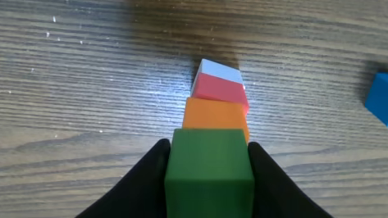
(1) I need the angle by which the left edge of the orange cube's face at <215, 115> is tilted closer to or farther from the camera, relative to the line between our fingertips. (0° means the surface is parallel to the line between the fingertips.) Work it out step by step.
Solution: Normal (right, down, forward): (0.08, -0.81, -0.58)
Line between the fingertips: (1.00, 0.03, -0.05)
Result: closer by 5 degrees
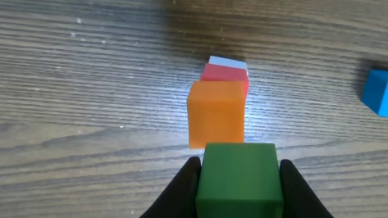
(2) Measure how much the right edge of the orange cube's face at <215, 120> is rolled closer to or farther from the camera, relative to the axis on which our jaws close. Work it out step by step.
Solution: Normal (right, down, forward): (-0.13, 0.30, -0.94)
Line between the fingertips: (0.99, 0.03, -0.16)
Result: farther by 2 degrees
